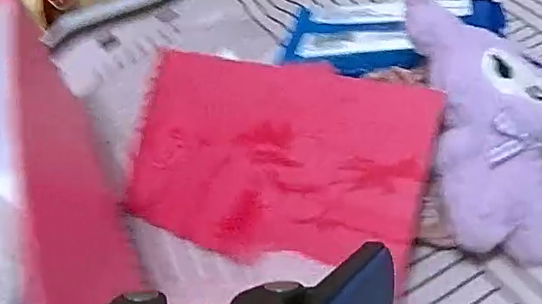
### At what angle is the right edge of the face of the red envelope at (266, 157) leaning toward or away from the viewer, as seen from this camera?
41° toward.

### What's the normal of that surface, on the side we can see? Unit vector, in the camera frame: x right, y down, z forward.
x=-0.64, y=-0.16, z=-0.75

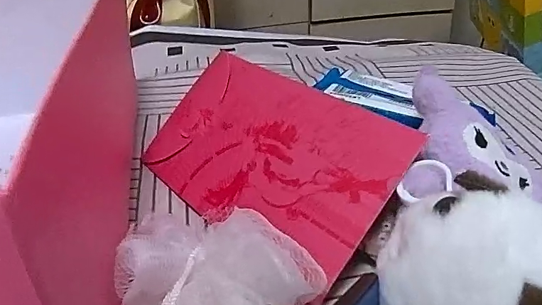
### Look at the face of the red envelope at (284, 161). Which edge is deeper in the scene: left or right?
Left.

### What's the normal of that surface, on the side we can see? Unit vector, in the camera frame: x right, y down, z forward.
x=-0.54, y=-0.48, z=-0.69

